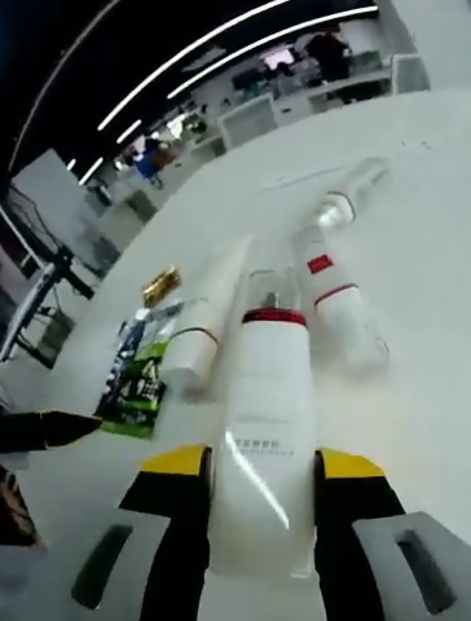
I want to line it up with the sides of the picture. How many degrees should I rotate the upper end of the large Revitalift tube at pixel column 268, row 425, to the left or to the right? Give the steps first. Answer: Ends: upper column 276, row 270; lower column 257, row 576
Result: turn it left by 3 deg
